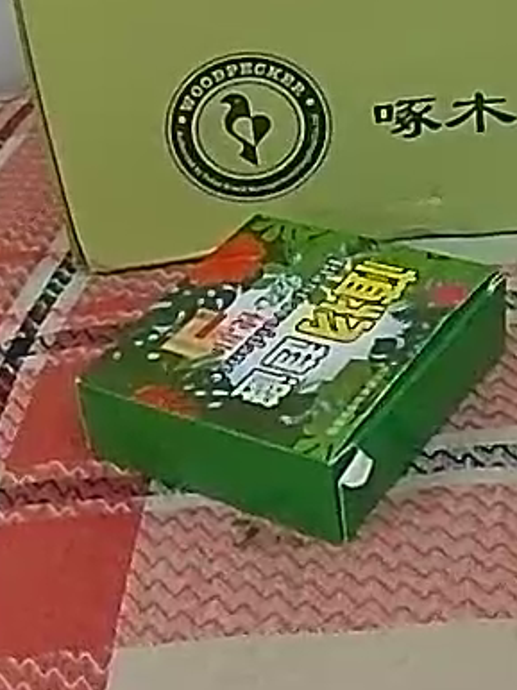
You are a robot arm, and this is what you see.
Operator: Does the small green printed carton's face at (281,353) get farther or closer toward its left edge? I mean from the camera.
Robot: farther
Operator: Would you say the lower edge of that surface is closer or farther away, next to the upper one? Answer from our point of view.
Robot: closer
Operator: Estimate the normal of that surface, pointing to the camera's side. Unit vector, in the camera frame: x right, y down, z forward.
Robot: x=-0.19, y=-0.79, z=-0.58
